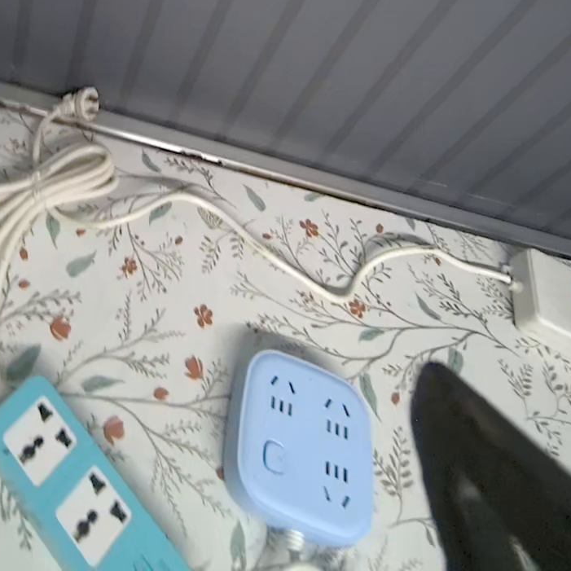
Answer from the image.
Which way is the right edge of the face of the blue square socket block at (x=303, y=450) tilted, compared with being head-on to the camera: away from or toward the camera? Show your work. Normal (right, down, forward): (0.44, -0.40, -0.80)
Result: Away from the camera
